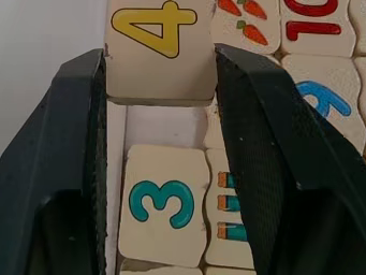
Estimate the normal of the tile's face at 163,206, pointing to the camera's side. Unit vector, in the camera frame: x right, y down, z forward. [0.05, -0.13, -0.99]
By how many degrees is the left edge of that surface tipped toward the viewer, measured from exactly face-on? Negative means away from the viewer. 0
